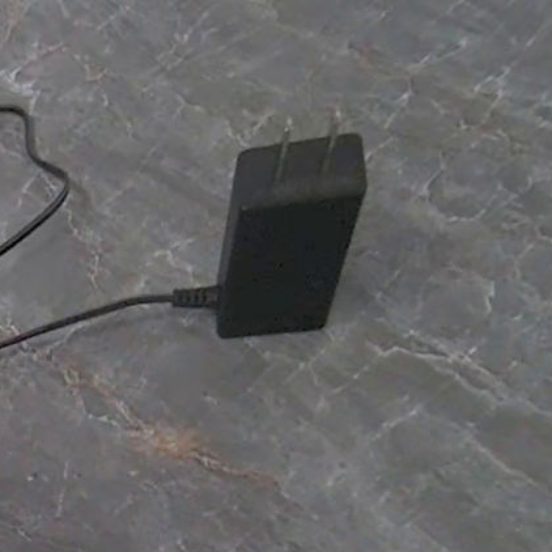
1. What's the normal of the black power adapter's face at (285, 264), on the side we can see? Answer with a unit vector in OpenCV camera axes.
(0.11, 0.65, -0.75)
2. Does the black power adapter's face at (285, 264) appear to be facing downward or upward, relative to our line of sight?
Down
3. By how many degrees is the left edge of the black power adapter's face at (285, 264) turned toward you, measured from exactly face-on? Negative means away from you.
9
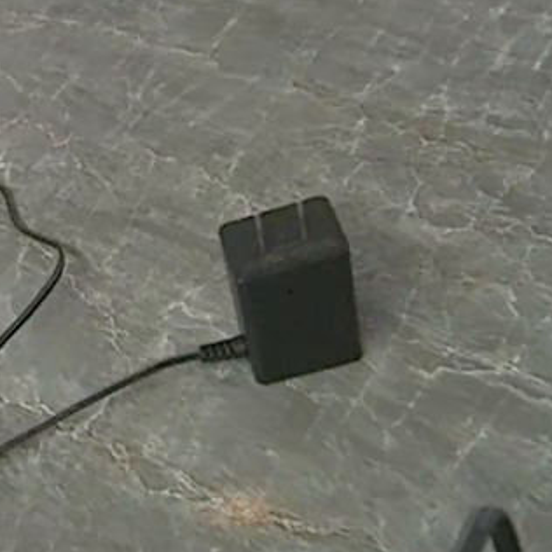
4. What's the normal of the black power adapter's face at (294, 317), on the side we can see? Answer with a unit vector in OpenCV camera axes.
(0.26, 0.66, -0.70)
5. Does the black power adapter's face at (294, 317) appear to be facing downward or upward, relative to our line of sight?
Down
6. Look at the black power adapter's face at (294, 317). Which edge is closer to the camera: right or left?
The left edge
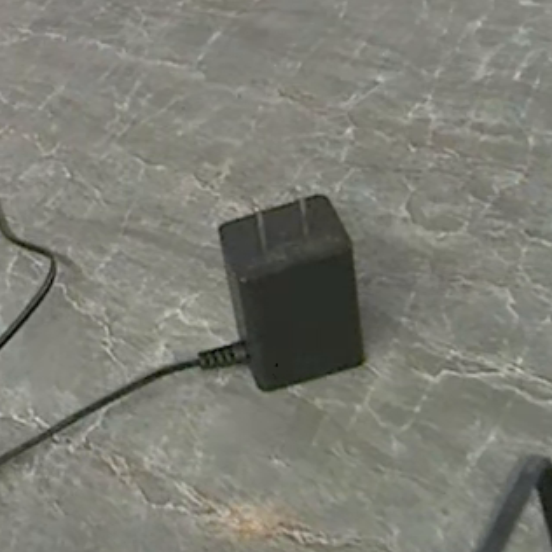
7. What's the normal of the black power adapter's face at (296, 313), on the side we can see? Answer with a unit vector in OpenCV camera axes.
(0.30, 0.62, -0.72)
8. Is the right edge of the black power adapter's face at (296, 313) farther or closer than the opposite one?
Farther
